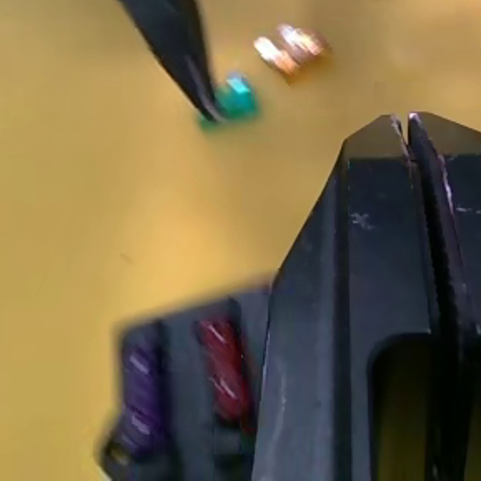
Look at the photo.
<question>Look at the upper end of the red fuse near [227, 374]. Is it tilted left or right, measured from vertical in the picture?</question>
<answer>Left.</answer>
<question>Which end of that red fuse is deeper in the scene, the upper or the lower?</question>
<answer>The upper end.</answer>
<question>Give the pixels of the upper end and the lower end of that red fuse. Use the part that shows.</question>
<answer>[214, 317] and [240, 434]</answer>
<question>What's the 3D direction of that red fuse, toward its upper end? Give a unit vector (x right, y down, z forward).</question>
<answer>[-0.24, -0.82, 0.53]</answer>
